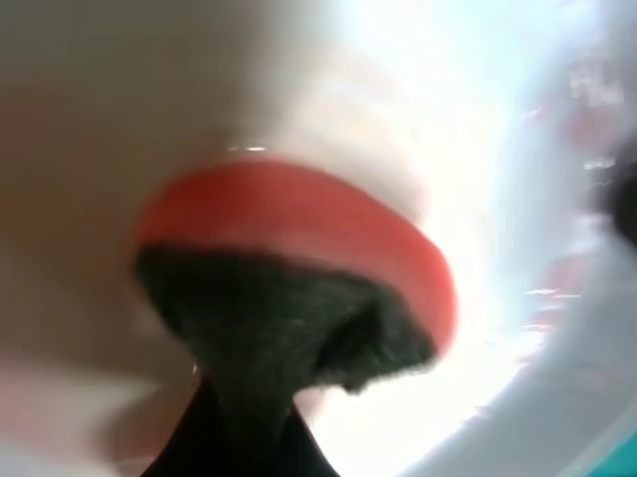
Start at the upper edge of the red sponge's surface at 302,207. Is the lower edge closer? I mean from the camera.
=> no
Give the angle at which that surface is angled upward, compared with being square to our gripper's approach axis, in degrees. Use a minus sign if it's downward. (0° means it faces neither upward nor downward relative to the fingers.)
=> -4
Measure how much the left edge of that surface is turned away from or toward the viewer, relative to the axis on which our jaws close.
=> toward by 10 degrees
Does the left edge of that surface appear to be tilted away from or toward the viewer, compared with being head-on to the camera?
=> toward
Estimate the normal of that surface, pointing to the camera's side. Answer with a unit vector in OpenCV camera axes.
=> (0.31, 0.48, -0.82)
